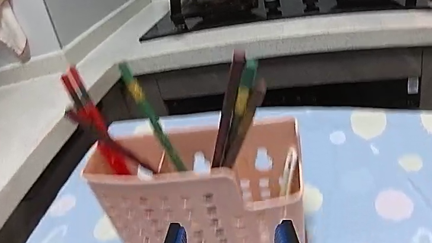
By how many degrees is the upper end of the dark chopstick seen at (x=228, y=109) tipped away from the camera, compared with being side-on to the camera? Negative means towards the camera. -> -38
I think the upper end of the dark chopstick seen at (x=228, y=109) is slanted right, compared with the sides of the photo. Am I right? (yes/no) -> yes
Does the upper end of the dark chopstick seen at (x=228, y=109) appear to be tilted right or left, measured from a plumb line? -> right
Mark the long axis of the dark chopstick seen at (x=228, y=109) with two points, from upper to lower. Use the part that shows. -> (x=240, y=50) and (x=215, y=168)
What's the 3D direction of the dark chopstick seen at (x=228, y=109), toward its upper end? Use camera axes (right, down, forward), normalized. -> x=0.14, y=-0.76, z=-0.63
